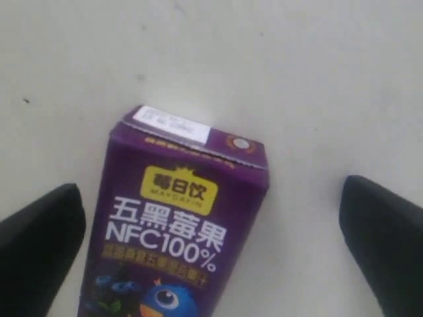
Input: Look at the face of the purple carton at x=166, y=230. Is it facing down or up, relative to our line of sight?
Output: down
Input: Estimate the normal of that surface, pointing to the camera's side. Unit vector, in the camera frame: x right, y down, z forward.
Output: [-0.11, 0.38, -0.92]
